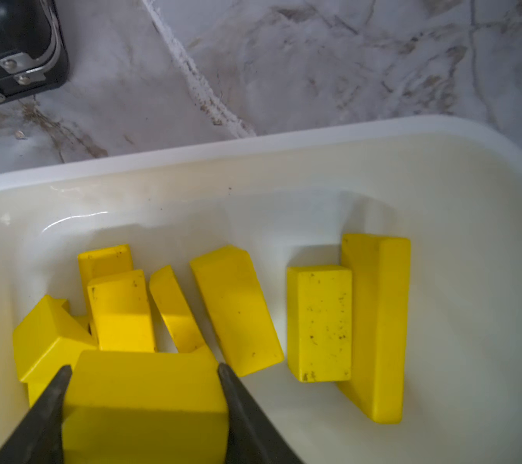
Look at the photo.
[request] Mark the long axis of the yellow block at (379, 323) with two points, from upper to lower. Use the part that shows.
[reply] (381, 234) and (377, 422)
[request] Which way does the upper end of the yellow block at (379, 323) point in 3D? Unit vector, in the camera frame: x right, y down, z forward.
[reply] x=0.00, y=-1.00, z=-0.04
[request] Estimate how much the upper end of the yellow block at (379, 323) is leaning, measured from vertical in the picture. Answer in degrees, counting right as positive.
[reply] 1
